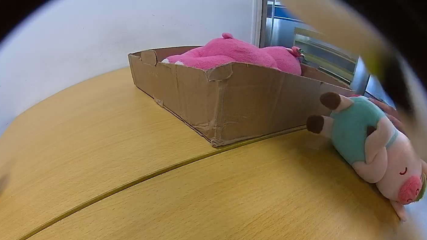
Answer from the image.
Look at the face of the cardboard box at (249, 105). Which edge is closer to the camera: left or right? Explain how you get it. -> Normal (right, down, forward): (0.53, 0.43, -0.73)
Result: The left edge.
